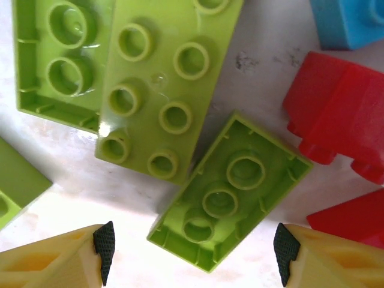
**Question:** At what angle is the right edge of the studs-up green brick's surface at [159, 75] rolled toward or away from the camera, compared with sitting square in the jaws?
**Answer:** toward the camera by 6°

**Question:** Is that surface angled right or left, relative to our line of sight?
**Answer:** left

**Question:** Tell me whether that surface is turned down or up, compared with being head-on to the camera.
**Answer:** down

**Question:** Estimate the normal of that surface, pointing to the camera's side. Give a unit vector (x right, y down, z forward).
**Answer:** [-0.10, 0.41, -0.91]

